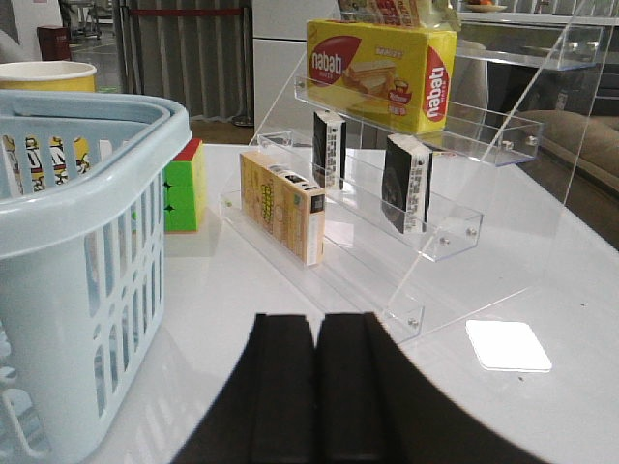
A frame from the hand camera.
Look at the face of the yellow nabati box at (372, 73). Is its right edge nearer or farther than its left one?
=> Nearer
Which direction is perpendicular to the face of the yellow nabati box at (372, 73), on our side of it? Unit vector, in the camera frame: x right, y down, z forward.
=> [-0.84, 0.24, -0.49]
